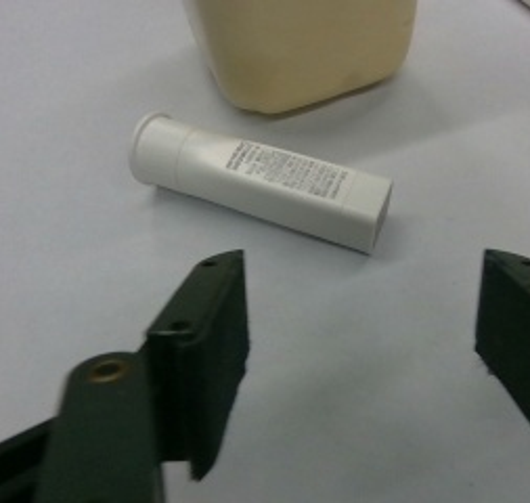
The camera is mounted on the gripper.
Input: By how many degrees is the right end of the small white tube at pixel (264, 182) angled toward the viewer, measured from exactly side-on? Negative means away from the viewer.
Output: 21
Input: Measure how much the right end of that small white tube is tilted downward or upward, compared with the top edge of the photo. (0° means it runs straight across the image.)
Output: Down by 15 deg
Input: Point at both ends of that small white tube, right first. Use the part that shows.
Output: (385, 215) and (132, 146)
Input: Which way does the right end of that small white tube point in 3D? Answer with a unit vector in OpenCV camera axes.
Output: (0.92, 0.28, -0.29)
